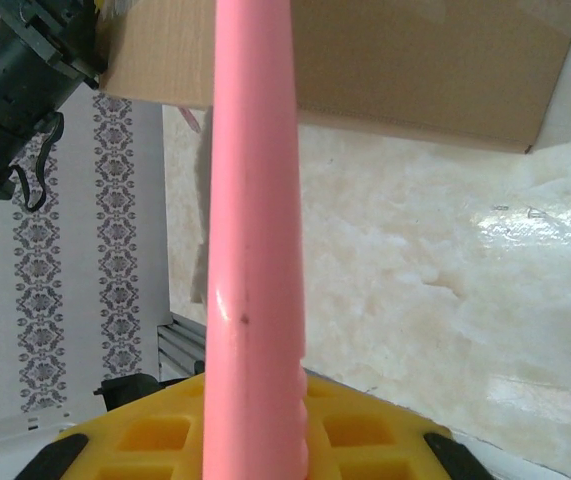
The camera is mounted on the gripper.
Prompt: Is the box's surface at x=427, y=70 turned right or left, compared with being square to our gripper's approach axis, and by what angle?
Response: Right by 27°

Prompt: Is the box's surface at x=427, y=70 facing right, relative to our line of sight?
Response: Yes

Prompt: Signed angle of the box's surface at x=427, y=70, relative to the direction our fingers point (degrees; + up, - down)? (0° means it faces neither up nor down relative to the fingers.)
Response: 3

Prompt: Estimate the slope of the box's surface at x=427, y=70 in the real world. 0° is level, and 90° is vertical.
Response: 90°

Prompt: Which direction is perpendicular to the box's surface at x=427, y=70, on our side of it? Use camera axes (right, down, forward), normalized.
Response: x=0.53, y=0.34, z=-0.78

